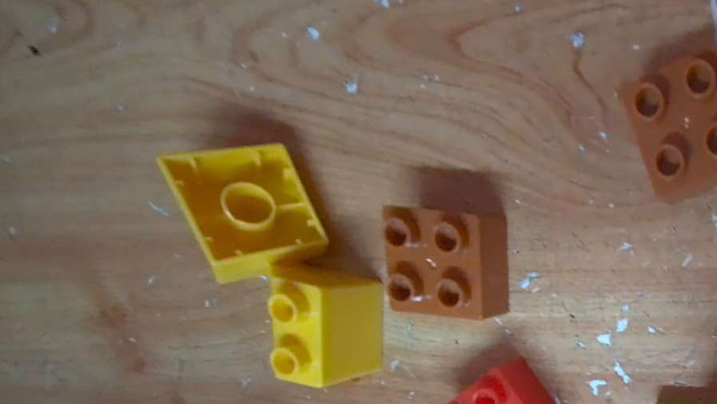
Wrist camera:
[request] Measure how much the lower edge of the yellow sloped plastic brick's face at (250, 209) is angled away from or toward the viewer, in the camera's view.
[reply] Toward by 18°.
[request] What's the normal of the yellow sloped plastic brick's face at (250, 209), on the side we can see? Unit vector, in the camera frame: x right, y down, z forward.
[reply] x=0.09, y=-0.33, z=-0.94
